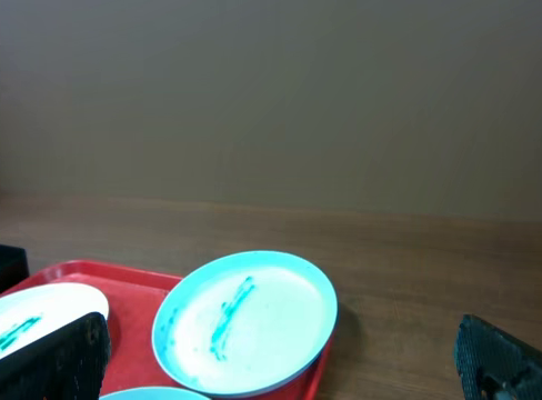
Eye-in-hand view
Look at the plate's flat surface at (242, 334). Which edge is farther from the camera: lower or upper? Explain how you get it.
Normal (right, down, forward): x=-0.14, y=-0.87, z=-0.48
Result: the upper edge
